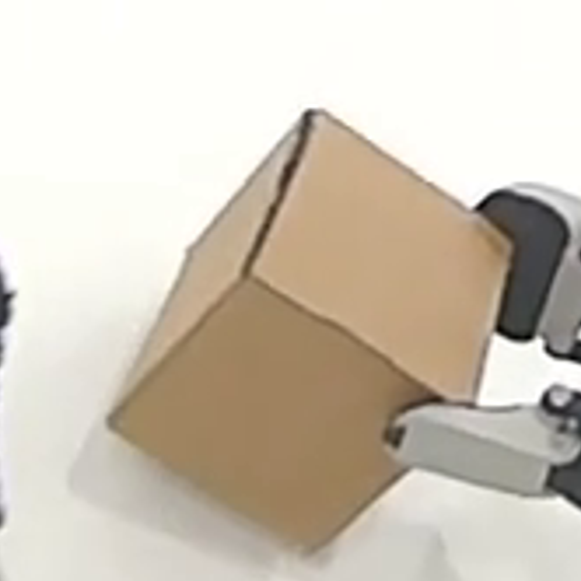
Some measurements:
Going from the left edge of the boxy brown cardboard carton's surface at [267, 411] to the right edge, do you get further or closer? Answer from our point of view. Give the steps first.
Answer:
Normal (right, down, forward): [-0.30, 0.68, -0.67]
Result: closer
